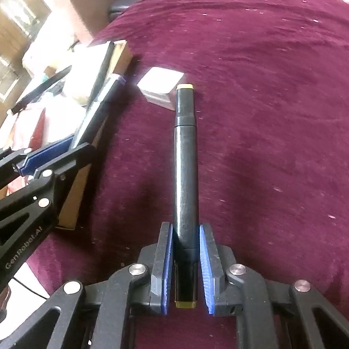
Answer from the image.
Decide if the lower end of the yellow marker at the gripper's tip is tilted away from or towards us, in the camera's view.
towards
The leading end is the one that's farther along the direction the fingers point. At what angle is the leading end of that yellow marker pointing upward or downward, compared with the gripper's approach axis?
60 deg up
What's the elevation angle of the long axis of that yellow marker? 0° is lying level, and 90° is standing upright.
7 deg
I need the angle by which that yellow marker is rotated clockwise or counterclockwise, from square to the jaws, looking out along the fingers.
0 deg
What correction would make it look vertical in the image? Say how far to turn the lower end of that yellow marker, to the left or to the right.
0 deg
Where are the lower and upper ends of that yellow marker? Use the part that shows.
x=186, y=308 and x=185, y=84
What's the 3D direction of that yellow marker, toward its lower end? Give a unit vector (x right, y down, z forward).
(-0.01, 0.97, -0.25)
